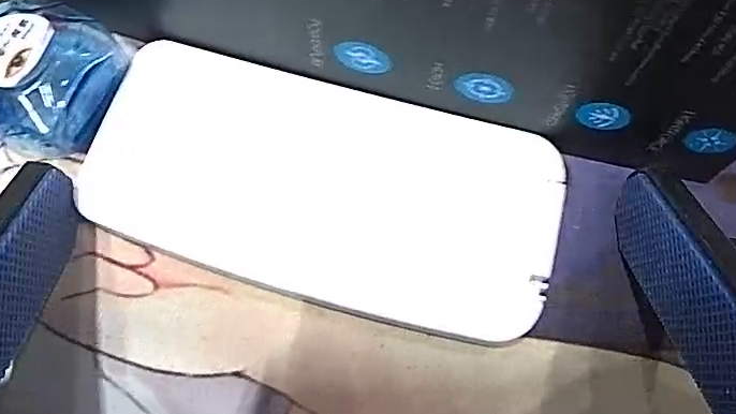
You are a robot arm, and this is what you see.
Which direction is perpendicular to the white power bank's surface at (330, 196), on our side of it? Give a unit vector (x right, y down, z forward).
[0.02, -0.24, -0.97]
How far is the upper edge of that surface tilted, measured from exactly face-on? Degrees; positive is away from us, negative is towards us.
15
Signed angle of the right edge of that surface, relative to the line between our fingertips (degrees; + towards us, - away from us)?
1
